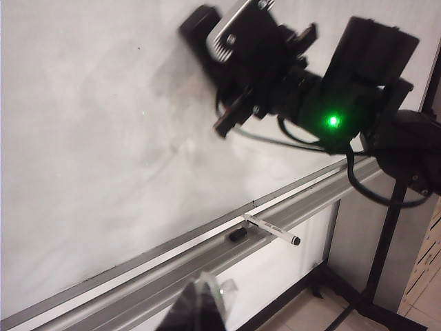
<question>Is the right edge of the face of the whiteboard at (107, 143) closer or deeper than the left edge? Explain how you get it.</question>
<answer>Normal (right, down, forward): x=0.66, y=0.38, z=-0.65
Result: deeper</answer>
